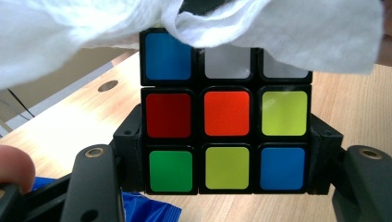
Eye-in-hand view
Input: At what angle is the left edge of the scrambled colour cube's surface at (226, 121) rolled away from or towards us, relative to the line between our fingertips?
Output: 2° away from us
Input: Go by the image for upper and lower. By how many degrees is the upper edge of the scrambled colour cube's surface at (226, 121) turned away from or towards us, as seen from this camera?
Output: 10° towards us
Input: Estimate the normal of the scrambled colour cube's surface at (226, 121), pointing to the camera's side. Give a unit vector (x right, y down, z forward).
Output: x=-0.04, y=0.12, z=-0.99
